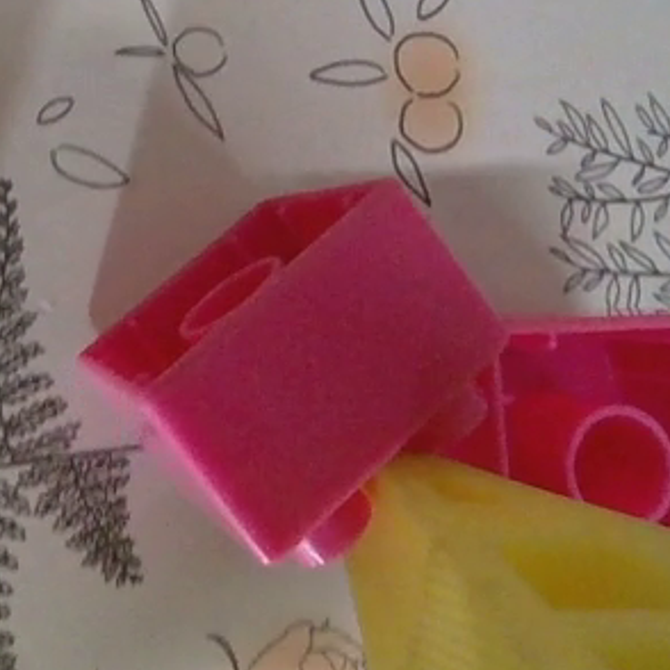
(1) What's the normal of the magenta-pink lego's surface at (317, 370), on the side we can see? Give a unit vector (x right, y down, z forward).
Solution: x=0.37, y=0.00, z=-0.93
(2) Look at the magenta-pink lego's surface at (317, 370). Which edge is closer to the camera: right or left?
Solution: Left
